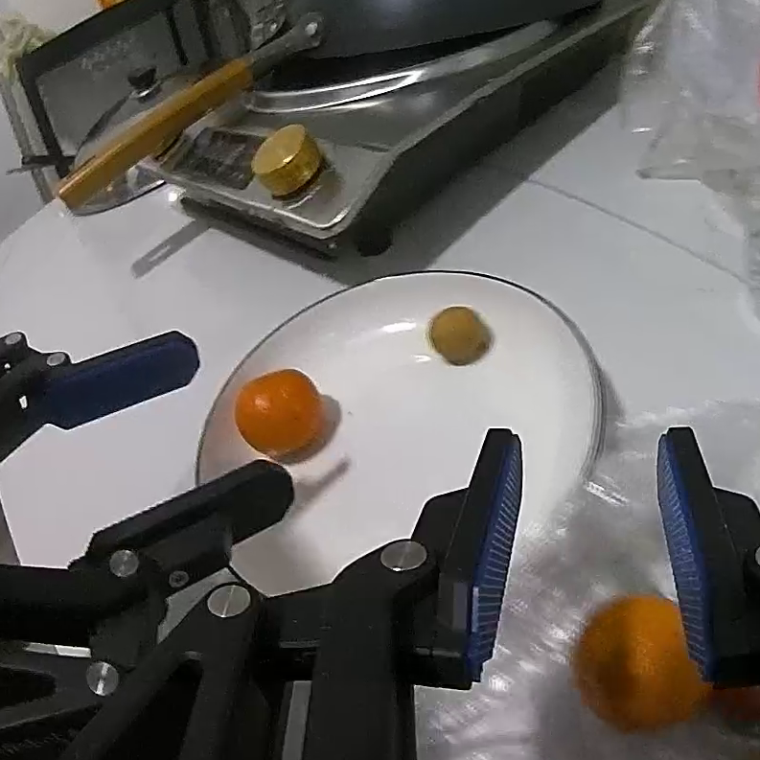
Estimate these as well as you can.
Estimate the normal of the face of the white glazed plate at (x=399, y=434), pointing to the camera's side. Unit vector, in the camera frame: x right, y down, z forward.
x=-0.31, y=-0.63, z=-0.71
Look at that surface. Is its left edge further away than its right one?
yes
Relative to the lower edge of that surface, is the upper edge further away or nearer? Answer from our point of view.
further away
